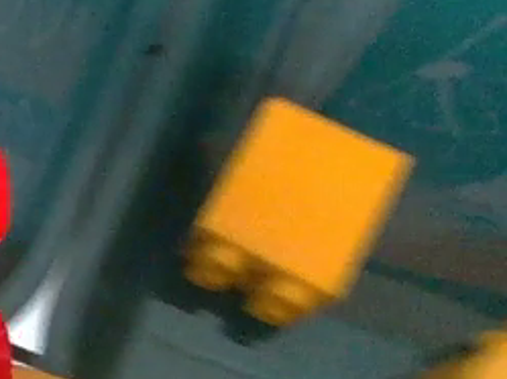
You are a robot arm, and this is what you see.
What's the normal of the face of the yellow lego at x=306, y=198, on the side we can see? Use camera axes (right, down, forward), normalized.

(0.23, -0.31, -0.92)

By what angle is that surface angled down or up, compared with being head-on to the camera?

18° up

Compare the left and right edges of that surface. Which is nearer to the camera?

the left edge

